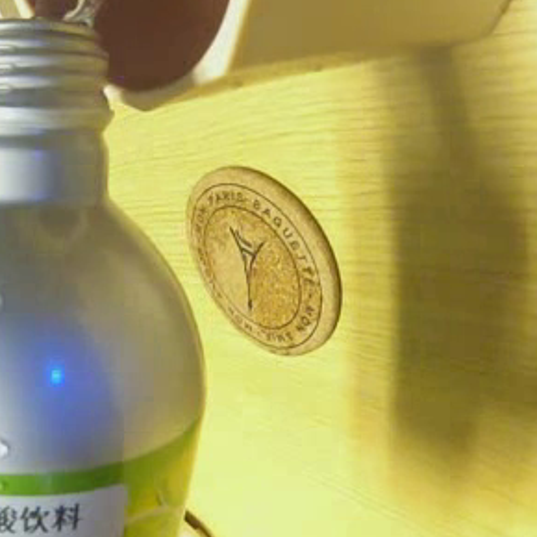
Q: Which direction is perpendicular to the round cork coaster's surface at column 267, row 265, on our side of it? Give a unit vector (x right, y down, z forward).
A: [-0.69, 0.36, -0.62]
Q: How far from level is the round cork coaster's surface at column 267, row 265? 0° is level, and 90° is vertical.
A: 2 deg.
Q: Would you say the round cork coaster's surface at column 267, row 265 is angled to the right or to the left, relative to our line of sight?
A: Left.
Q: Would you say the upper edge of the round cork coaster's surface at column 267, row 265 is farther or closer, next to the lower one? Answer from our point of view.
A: Closer.
